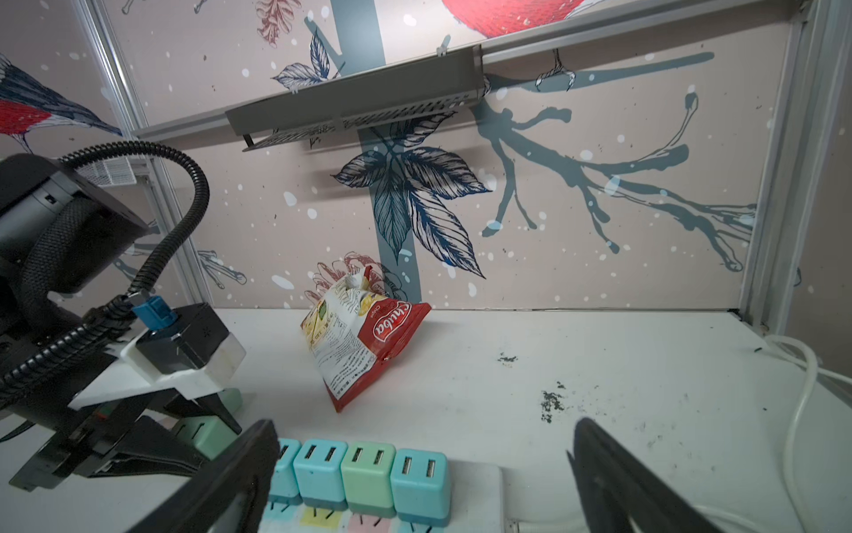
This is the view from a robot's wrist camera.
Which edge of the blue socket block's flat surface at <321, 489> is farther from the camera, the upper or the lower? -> Lower
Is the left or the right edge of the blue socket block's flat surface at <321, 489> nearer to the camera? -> Right
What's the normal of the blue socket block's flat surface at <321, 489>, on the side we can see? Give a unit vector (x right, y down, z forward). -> x=-0.18, y=0.34, z=-0.92
